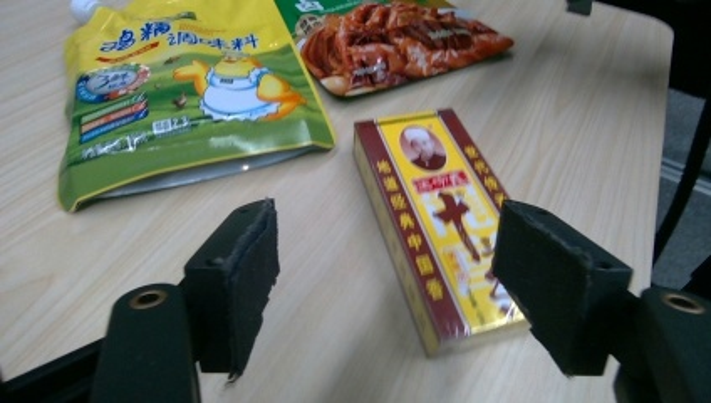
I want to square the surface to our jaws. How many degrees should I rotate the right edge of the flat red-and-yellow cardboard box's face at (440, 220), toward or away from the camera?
Turn it 3 degrees toward the camera.
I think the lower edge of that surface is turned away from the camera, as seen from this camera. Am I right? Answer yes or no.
No.
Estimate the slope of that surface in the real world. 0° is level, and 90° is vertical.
1 degree.
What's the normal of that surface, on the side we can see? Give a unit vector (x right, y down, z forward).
x=0.04, y=-0.59, z=-0.80
